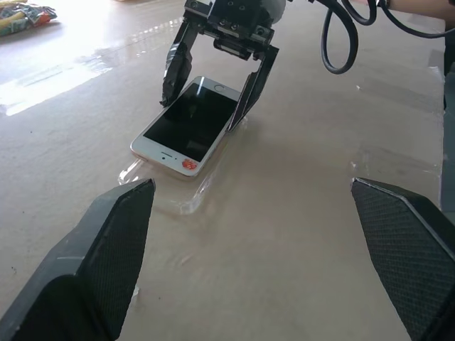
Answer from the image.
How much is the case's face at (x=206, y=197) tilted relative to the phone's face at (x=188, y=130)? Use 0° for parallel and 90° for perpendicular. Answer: 4°
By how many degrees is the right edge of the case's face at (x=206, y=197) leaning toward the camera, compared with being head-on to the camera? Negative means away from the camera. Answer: -2
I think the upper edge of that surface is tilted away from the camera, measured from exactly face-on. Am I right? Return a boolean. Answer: true
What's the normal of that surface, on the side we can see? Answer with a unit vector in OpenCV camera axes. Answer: [0.09, -0.69, -0.72]
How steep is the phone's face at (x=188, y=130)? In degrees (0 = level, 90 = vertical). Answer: 3°
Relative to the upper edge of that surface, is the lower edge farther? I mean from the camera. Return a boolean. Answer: false
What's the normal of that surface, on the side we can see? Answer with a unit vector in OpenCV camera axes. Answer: [0.10, -0.64, -0.76]
